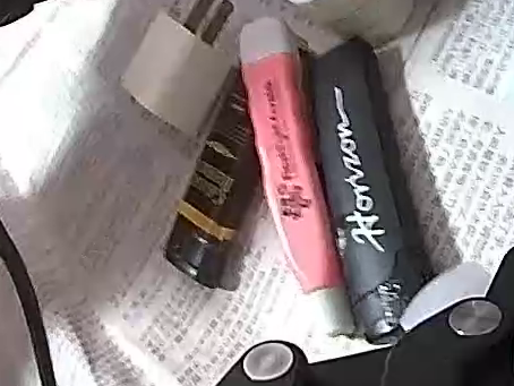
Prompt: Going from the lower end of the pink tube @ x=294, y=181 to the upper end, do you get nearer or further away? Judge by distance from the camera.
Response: further away

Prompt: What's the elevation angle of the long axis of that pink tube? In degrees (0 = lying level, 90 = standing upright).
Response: 6 degrees

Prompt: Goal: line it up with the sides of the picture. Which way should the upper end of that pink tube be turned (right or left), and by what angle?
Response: turn it right by 13 degrees

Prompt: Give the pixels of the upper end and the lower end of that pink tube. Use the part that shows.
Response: x=265, y=18 and x=339, y=339

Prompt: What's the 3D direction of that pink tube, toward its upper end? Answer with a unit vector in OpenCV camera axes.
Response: (-0.18, -0.93, 0.32)

